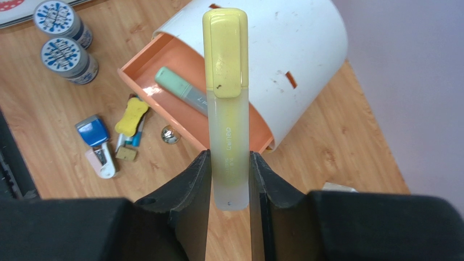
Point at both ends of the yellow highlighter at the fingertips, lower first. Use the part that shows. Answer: (230, 210) and (224, 8)
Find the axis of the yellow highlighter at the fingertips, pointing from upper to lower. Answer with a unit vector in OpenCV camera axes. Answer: (0.02, 0.94, 0.34)
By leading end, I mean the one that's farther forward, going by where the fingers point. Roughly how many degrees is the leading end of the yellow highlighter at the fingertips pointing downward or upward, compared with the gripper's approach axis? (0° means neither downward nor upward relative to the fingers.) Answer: 59° up
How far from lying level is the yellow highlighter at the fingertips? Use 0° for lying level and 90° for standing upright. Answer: 24°
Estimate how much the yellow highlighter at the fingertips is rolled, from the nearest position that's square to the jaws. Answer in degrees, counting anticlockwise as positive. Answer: 1
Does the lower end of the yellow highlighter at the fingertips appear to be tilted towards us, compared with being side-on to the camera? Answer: no
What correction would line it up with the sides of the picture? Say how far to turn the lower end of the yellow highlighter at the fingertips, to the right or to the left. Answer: turn it 2° left
